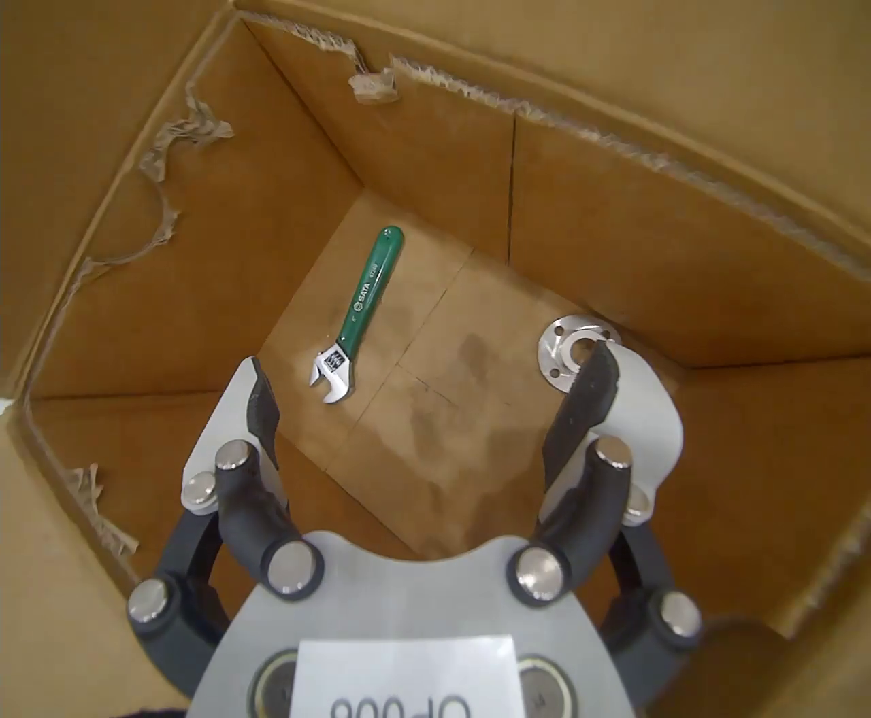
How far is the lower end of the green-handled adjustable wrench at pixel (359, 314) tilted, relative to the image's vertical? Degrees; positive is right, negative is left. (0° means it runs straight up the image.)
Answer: -23
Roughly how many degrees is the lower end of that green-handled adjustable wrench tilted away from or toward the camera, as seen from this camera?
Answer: away from the camera by 1 degree
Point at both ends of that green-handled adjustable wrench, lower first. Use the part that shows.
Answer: (322, 402) and (396, 226)
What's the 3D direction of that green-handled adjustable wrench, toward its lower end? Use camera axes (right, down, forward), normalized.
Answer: [-0.39, 0.92, 0.05]
